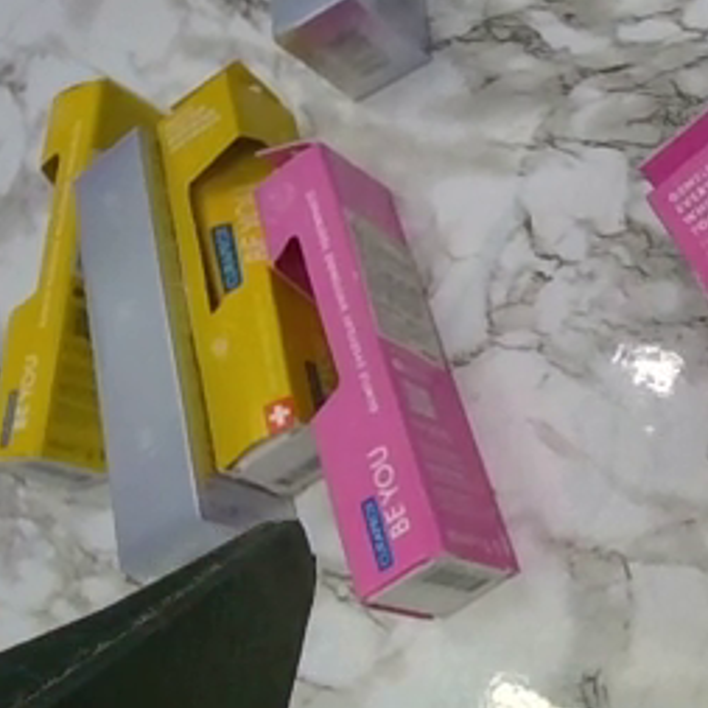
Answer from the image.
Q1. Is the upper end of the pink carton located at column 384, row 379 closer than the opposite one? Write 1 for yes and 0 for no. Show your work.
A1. Ends: upper column 316, row 139; lower column 450, row 611
Axis, lower to upper (right, down, forward): x=-0.21, y=-0.81, z=0.55
Result: 0

